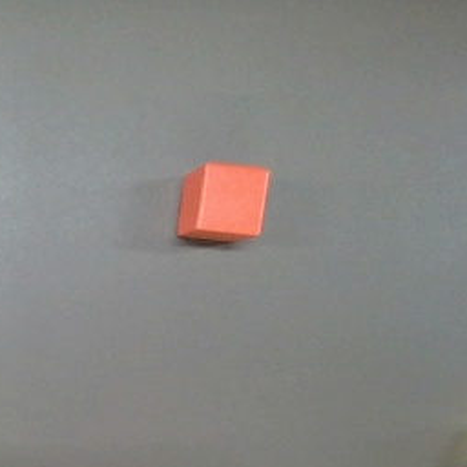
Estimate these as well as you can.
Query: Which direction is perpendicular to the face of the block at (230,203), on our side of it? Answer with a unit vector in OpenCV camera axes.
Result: [0.38, -0.06, -0.92]
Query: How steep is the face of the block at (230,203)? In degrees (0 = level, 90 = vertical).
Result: 1 degree
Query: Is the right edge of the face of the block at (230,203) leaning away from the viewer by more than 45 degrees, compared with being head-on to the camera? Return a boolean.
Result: false
